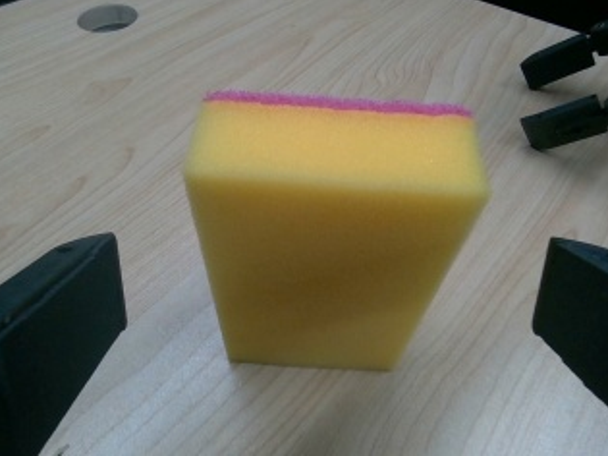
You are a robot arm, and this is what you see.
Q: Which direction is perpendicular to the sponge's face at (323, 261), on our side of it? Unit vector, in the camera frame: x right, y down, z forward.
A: x=-0.03, y=0.78, z=-0.63
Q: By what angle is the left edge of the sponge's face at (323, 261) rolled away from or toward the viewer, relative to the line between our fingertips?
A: 3 degrees away
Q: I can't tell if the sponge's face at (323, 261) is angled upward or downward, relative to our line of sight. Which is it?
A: down
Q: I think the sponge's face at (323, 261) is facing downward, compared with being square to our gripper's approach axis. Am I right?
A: yes
